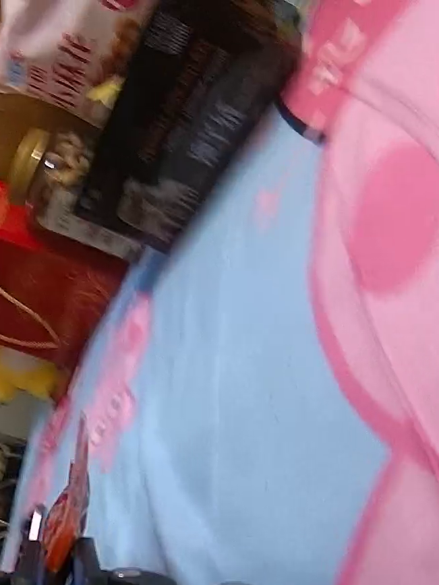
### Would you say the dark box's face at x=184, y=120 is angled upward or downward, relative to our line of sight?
Down

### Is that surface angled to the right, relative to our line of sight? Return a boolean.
False

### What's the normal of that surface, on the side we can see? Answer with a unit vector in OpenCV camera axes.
(-0.14, 0.75, -0.65)

